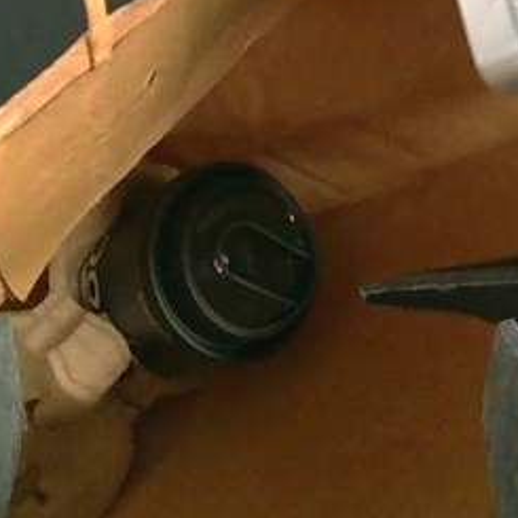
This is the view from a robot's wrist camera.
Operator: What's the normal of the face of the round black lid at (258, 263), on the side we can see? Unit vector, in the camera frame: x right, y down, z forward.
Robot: [0.39, -0.23, -0.89]
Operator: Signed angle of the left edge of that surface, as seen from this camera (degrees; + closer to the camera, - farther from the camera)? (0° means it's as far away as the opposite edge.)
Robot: 24
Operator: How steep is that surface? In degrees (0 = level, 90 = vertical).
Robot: 15°.
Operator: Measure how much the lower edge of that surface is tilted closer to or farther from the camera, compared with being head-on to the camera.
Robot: 14° closer.
